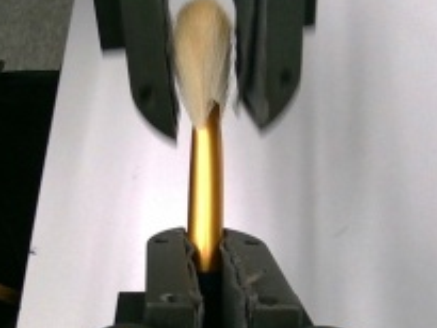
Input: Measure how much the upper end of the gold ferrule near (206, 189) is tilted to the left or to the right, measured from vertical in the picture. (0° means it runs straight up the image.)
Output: 1 deg right
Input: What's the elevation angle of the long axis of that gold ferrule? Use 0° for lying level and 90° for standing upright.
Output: 26 deg
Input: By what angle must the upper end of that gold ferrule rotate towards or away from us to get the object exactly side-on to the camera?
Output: 0 deg
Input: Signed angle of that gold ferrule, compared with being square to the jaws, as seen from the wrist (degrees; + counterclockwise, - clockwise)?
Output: -1
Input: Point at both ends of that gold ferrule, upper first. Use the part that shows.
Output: (209, 105) and (204, 271)
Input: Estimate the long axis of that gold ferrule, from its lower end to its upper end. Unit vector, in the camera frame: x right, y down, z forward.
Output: [0.02, -1.00, 0.05]
